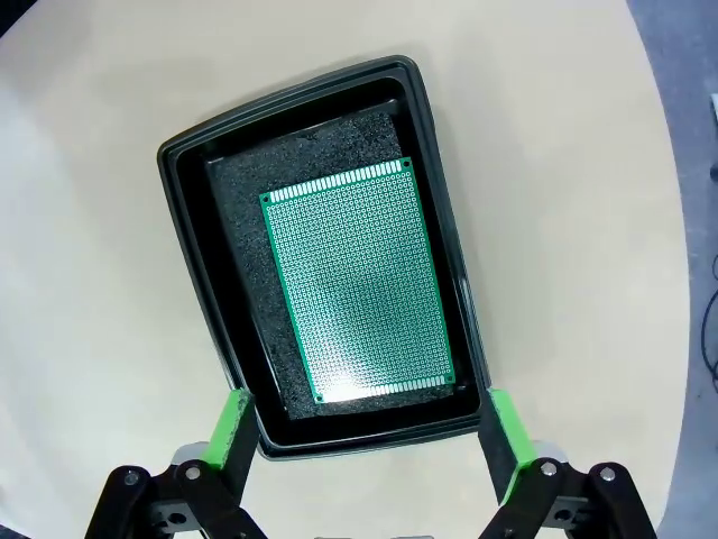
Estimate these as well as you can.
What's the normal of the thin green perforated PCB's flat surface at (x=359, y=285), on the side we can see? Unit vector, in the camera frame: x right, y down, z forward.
(-0.16, 0.21, -0.96)
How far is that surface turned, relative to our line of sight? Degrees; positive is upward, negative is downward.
-14
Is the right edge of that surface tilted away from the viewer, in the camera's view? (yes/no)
no
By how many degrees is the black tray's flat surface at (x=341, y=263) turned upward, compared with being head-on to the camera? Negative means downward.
-11
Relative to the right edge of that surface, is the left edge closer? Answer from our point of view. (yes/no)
no
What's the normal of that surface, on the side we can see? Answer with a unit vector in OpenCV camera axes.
(-0.16, 0.21, -0.96)
